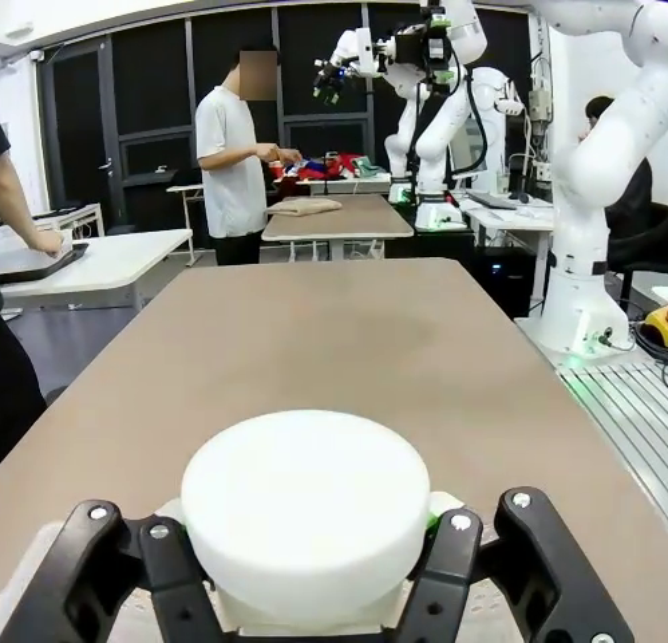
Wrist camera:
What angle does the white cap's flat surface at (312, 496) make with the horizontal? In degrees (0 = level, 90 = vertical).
4°
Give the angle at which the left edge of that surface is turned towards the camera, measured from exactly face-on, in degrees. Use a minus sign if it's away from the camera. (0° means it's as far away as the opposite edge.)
-4
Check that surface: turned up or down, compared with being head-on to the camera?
up
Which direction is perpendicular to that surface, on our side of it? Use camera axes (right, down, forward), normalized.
(-0.03, -0.90, -0.43)
